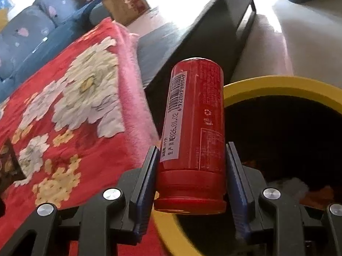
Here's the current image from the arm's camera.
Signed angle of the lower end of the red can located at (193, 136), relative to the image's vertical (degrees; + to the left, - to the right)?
2

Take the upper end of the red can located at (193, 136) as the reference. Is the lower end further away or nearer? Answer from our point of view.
nearer

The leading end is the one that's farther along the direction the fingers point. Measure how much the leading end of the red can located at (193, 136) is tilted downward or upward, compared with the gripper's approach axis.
40° upward

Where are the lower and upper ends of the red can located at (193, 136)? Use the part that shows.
(190, 214) and (196, 58)

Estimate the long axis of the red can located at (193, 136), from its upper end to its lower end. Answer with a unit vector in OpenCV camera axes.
x=-0.09, y=0.88, z=-0.46

